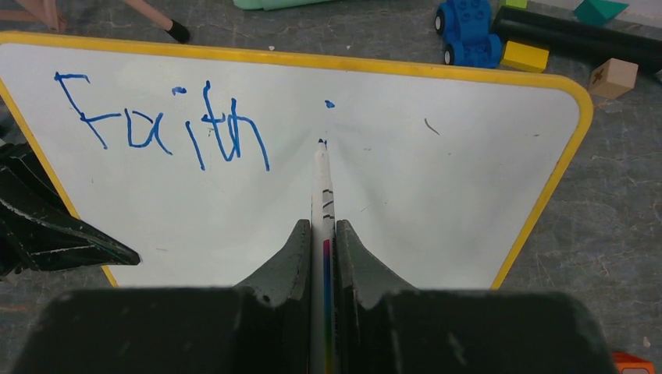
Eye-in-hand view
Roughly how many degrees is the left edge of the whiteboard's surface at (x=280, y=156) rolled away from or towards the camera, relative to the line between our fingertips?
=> 7 deg away
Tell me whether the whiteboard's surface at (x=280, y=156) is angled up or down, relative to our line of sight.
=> down
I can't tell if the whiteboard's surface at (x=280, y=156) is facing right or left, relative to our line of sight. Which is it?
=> left
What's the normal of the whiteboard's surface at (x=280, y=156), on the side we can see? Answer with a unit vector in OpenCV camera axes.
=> [-0.13, 0.59, -0.79]
